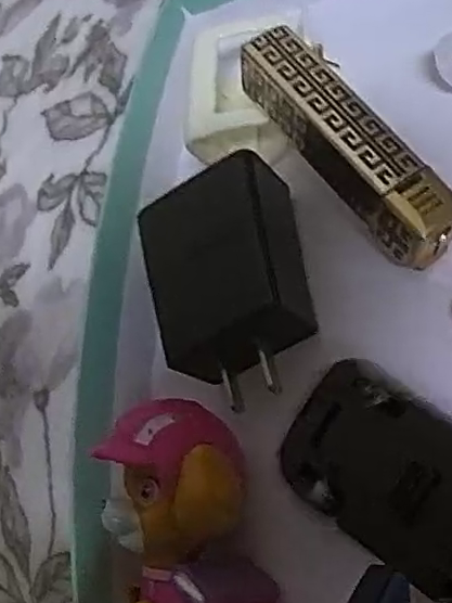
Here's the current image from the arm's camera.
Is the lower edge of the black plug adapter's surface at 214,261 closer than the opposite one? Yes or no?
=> Yes
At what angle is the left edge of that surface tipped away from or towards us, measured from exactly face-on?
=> 34° away from us
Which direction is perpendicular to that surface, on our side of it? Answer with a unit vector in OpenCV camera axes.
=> (-0.52, -0.26, -0.81)
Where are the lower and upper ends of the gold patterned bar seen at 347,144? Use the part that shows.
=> 443,253 and 253,37
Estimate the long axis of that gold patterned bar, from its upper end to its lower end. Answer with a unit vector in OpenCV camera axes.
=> (0.58, 0.73, -0.36)
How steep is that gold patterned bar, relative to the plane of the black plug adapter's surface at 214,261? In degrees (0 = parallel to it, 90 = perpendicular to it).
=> 12°
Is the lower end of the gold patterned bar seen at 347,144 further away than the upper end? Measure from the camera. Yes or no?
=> No
